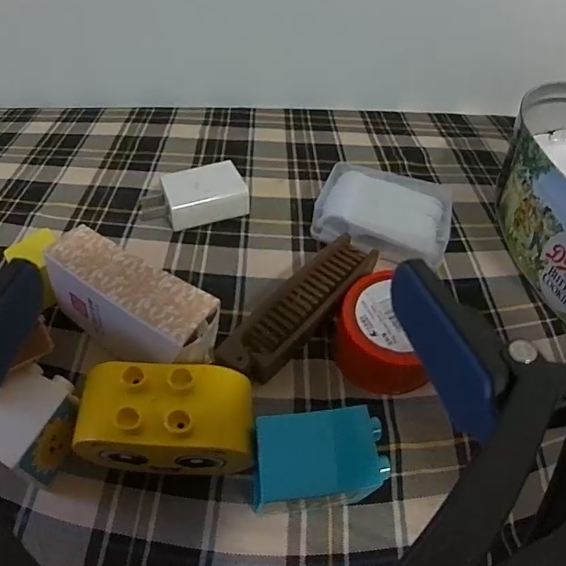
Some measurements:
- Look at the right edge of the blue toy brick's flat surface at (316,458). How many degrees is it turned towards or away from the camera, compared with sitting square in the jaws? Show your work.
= Normal (right, down, forward): (0.08, -0.65, -0.75)
Line between the fingertips: (0.98, -0.02, 0.17)
Result: Towards by 2°
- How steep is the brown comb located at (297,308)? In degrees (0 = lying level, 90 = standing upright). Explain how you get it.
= Ends: upper (362,237); lower (228,375)
Axis, lower to upper (right, down, forward): (0.59, -0.57, 0.57)
Up: (0.08, -0.65, -0.76)
Result: 1°
